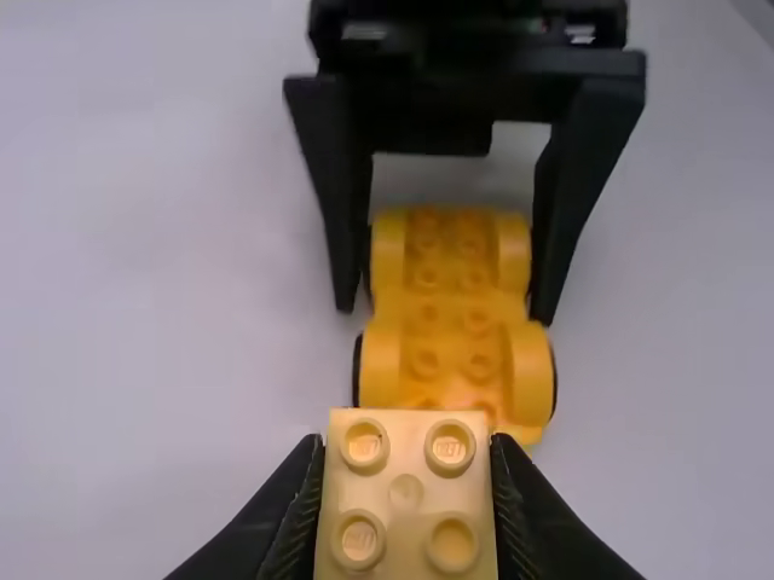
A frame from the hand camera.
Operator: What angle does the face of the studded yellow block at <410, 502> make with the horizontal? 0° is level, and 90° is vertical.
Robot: 4 degrees.
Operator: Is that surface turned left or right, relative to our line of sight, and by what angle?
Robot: Left by 1 degree.
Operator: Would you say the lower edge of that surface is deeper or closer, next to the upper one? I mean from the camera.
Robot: Closer.
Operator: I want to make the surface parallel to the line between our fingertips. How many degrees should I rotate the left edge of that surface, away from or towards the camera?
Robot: Turn it towards the camera by 2 degrees.
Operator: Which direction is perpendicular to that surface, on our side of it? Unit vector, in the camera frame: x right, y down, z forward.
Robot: x=-0.06, y=-0.54, z=-0.84
